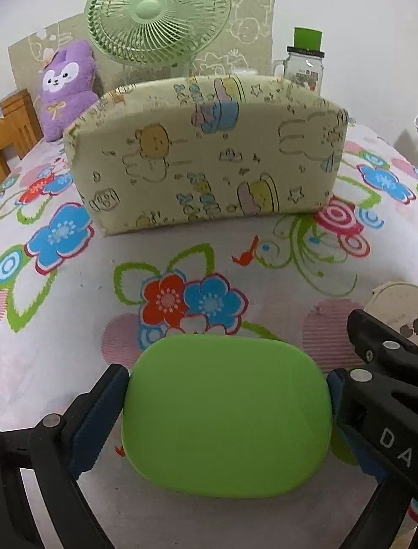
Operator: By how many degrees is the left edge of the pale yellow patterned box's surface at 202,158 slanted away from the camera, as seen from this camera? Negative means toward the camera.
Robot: -6
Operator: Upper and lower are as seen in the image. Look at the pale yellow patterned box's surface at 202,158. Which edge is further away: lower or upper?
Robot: The lower edge.
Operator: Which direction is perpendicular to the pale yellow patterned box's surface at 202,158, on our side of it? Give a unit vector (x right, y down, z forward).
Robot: [0.12, 0.80, -0.59]
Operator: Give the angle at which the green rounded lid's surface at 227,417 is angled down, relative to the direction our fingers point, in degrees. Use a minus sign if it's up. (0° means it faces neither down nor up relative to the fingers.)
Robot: -44
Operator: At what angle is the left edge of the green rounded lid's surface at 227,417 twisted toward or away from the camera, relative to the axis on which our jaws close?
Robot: 0 deg.
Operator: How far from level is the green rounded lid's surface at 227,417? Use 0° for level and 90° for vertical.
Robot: 5 deg.
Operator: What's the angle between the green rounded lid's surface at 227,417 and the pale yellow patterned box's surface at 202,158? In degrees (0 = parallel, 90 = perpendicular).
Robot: 87 deg.
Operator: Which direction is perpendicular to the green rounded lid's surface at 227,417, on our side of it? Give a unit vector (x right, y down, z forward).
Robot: [-0.05, -0.55, -0.84]
